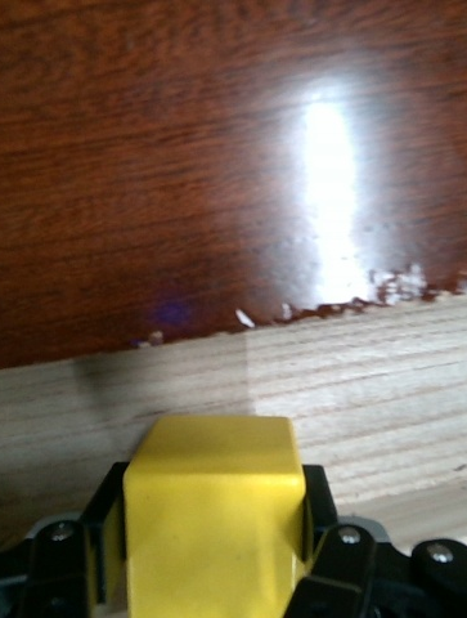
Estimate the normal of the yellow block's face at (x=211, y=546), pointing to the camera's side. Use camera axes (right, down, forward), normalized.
x=-0.01, y=0.12, z=-0.99

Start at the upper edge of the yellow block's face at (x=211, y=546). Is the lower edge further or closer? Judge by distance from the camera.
Further

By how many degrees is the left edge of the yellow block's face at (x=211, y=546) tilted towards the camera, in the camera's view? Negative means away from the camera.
-3

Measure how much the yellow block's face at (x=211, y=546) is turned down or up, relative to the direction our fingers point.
1° down

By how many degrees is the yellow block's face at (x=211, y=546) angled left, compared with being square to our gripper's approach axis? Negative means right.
-1

